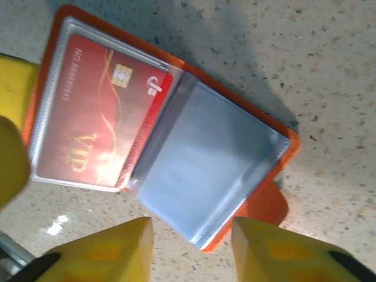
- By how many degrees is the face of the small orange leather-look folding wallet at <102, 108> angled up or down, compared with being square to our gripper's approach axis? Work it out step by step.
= Normal (right, down, forward): [0.32, 0.53, -0.79]
Fingers: [0.01, -0.43, 0.90]
Result: down by 9 deg
